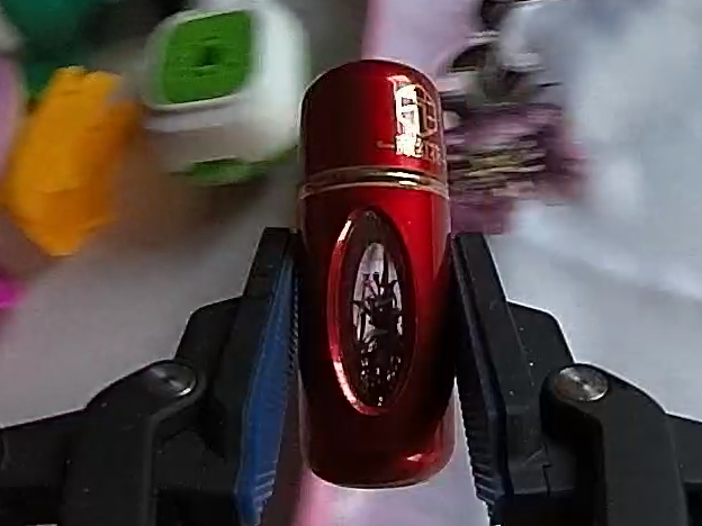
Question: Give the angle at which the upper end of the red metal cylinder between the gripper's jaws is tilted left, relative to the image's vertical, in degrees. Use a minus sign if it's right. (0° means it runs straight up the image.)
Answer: 0

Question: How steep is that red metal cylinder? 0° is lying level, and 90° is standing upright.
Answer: 17 deg.

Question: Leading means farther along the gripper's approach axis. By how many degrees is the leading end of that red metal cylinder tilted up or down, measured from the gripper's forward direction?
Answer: Up by 54 deg.

